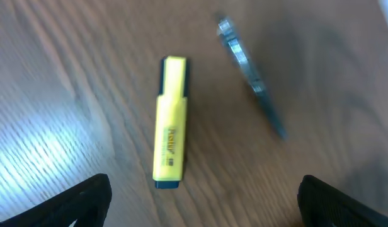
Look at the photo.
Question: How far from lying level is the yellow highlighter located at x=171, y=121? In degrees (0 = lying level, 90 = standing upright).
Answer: 0 degrees

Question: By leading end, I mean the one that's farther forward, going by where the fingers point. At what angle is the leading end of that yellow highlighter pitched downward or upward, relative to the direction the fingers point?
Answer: up by 66 degrees

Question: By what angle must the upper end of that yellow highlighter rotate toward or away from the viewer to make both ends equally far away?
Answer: turn it away from the viewer by 5 degrees

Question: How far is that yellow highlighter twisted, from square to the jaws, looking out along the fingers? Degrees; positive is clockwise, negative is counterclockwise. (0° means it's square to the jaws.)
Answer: 4

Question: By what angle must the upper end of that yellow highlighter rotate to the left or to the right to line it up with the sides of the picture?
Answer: turn it left by 4 degrees

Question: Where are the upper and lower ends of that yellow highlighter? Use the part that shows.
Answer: x=175, y=56 and x=167, y=188

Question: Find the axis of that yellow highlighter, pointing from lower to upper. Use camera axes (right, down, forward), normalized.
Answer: [0.07, -1.00, -0.04]

